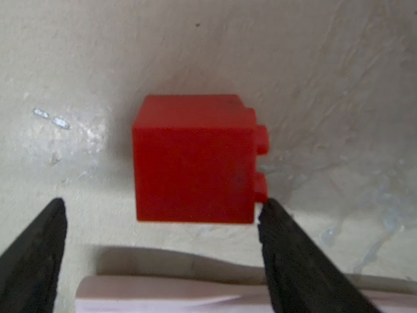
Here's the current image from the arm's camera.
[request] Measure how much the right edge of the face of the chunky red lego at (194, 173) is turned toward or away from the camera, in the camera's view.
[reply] away by 1 degree
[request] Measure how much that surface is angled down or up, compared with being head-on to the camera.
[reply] down by 29 degrees
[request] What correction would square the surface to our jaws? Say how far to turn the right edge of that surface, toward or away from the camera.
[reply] turn it away from the camera by 5 degrees
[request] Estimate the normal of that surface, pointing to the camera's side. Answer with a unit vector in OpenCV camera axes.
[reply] (0.07, 0.44, -0.89)
